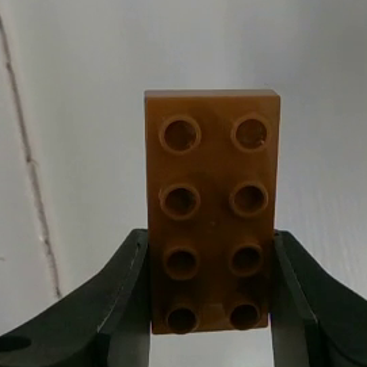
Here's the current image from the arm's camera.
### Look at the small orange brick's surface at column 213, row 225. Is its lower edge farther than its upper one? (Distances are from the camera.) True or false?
True

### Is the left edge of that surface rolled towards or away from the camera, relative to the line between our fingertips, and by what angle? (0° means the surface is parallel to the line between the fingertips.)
4 deg towards

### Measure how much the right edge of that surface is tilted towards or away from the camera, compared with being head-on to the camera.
4 deg away

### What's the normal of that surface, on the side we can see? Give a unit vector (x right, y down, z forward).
x=0.01, y=0.28, z=-0.96

